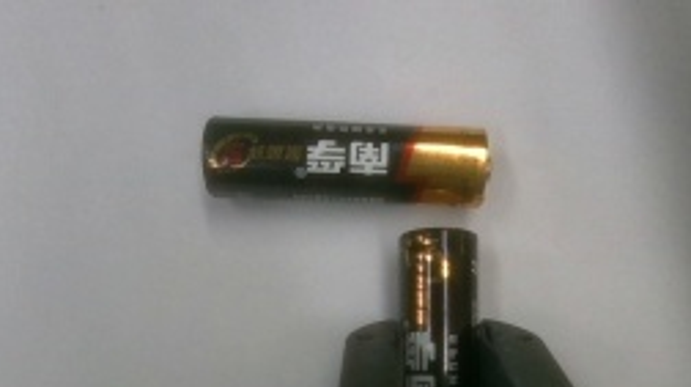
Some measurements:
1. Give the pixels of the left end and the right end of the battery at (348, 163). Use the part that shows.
(203, 155) and (489, 170)
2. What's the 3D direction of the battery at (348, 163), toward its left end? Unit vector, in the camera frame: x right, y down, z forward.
[-1.00, -0.05, 0.08]
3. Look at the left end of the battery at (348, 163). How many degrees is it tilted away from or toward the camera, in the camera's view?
5 deg away from the camera
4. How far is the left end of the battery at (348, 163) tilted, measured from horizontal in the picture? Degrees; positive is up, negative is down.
3
